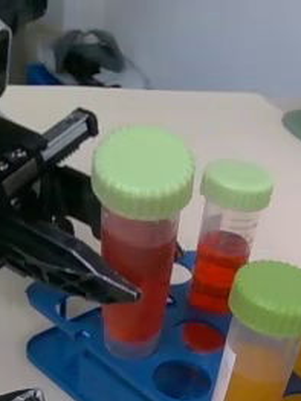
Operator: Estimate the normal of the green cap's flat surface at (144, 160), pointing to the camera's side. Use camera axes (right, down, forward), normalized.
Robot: [0.18, -0.76, -0.63]
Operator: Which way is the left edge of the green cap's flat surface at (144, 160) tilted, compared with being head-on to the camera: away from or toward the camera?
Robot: toward the camera
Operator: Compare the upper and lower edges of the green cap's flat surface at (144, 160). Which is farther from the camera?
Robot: the upper edge
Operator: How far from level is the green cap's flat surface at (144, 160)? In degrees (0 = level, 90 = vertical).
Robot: 14 degrees
